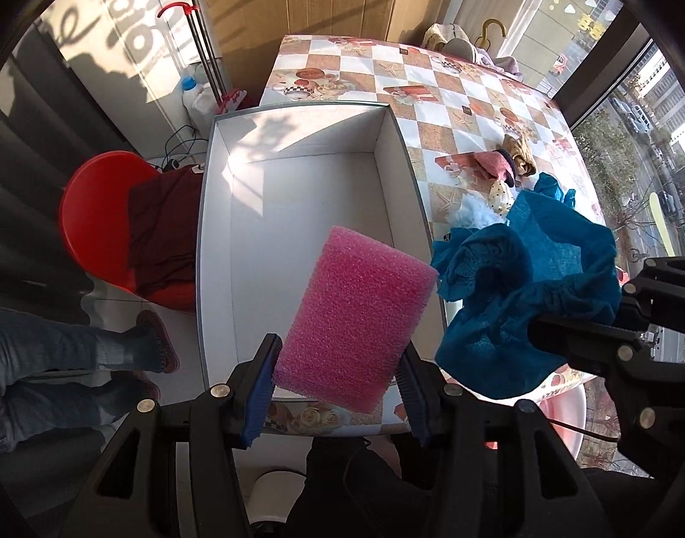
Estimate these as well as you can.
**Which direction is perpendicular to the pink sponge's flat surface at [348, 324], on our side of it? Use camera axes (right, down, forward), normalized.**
x=0.01, y=-0.11, z=-0.99

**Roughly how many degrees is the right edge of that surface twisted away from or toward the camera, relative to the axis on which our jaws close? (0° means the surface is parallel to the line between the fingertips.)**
2° toward the camera

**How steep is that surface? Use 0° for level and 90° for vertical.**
8°

